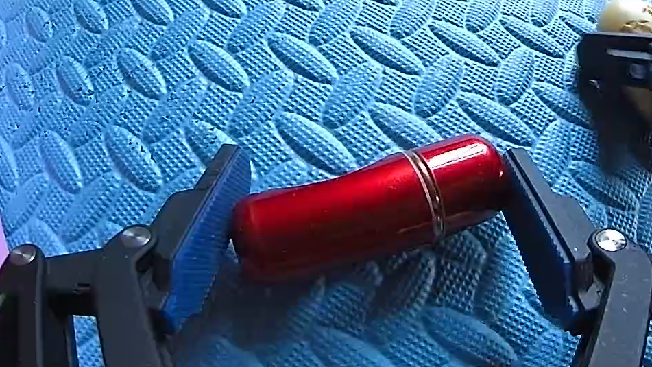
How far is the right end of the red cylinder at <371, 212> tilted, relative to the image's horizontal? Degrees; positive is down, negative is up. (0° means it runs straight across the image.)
-18

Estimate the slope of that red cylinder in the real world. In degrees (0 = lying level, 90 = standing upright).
6°.

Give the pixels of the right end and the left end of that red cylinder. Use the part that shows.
<503, 162> and <235, 249>

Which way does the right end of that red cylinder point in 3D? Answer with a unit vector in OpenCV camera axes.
[0.96, -0.29, -0.02]

